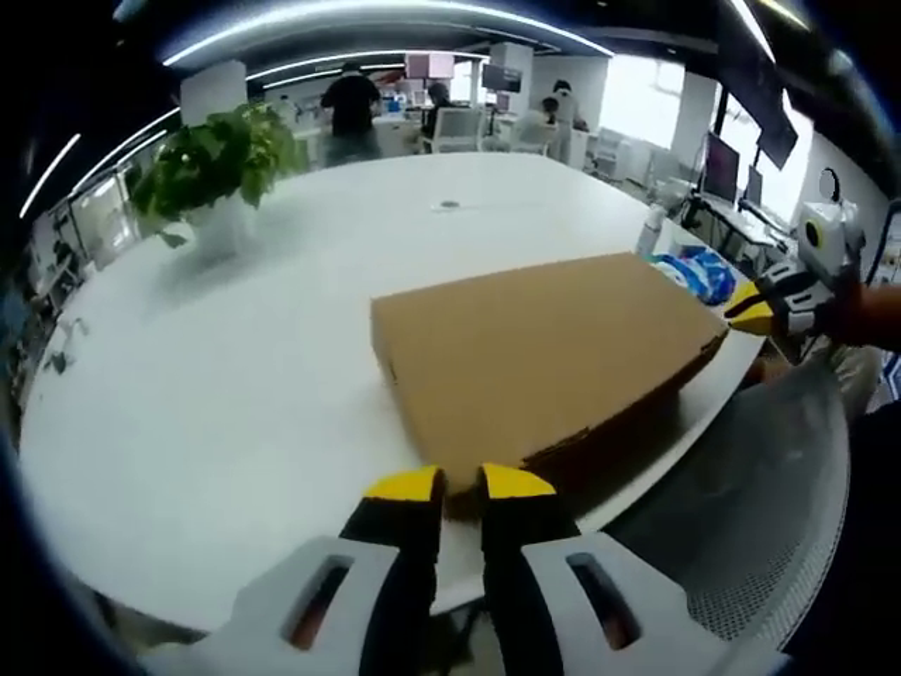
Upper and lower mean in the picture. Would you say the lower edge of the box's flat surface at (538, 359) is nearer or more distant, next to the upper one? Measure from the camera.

nearer

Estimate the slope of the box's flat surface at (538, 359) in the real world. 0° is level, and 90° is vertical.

3 degrees

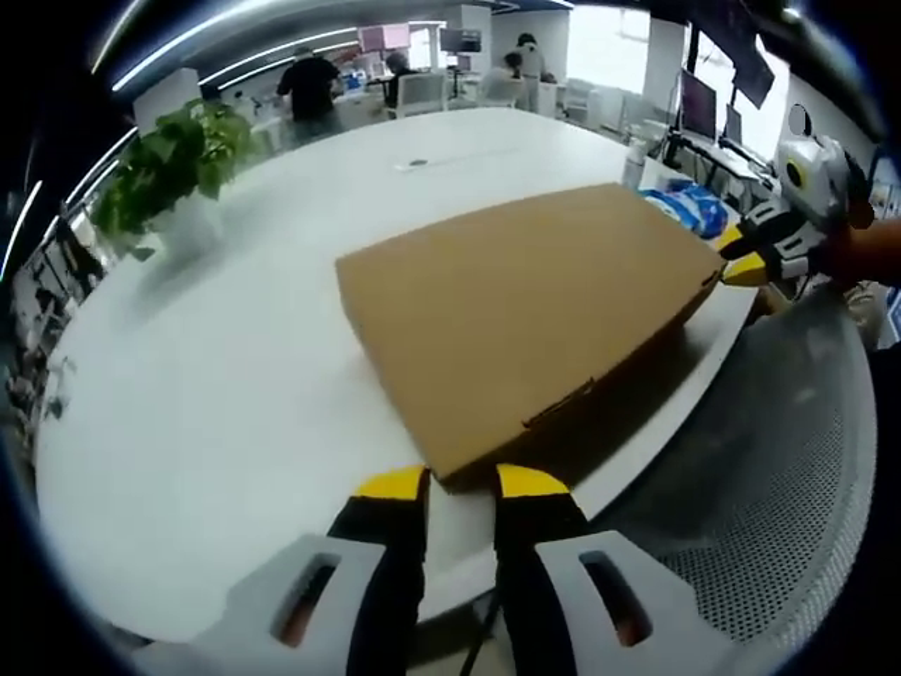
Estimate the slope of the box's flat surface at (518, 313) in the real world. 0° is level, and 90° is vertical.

2 degrees

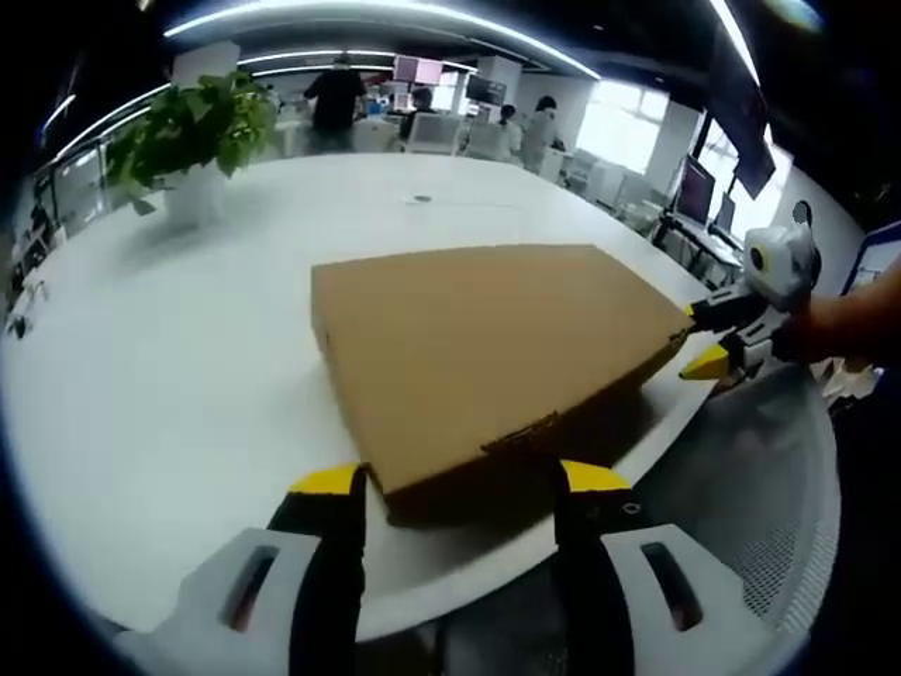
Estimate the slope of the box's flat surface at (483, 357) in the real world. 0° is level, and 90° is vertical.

2 degrees

